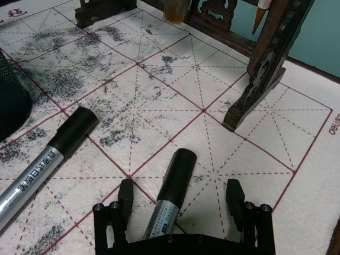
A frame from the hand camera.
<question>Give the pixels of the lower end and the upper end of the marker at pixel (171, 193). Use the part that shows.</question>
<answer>(155, 243) and (186, 149)</answer>
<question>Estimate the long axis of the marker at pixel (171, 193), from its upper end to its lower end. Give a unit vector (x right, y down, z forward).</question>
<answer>[-0.31, 0.76, -0.57]</answer>
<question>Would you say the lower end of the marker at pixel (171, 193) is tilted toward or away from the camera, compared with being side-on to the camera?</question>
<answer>toward</answer>
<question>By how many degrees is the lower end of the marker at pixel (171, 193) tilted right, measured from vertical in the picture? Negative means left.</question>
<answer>-18</answer>
